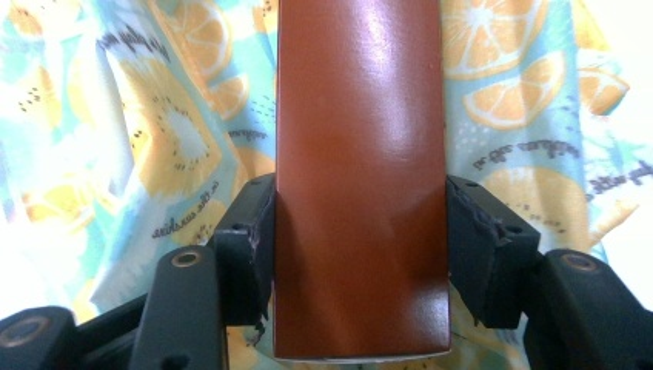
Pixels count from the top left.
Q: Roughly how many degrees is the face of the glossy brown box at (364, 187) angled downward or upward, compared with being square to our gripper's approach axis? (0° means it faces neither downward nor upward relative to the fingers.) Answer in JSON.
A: {"direction": "up", "degrees": 26}
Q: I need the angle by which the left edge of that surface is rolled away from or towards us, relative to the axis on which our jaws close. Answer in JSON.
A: {"direction": "towards", "degrees": 1}
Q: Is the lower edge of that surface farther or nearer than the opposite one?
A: Nearer.
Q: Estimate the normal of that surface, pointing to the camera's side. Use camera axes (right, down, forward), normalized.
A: [0.03, -0.15, -0.99]
